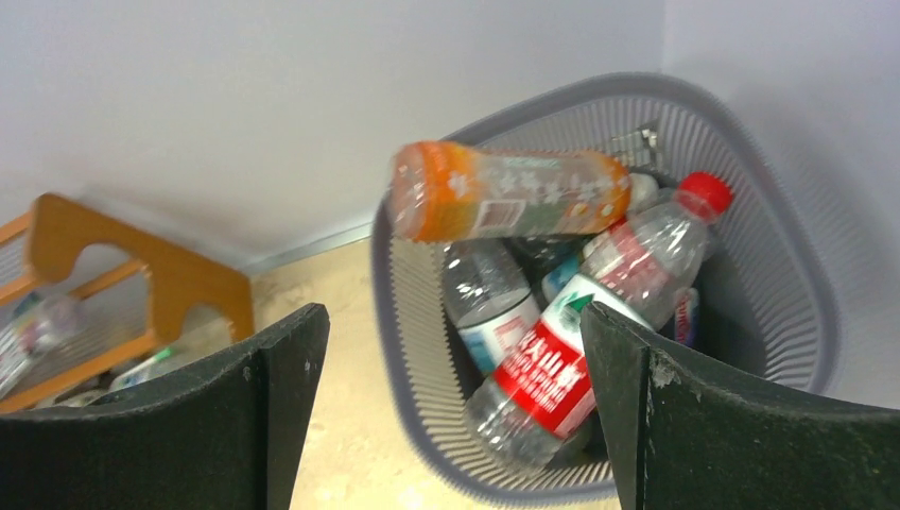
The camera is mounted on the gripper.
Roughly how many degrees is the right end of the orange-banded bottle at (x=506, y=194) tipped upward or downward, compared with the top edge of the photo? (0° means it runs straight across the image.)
1 degree down

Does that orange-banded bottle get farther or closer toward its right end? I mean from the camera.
Farther

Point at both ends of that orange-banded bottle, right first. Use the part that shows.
(x=630, y=195) and (x=388, y=193)

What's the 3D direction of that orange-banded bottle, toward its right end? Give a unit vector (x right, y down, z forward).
x=0.89, y=-0.05, z=0.46

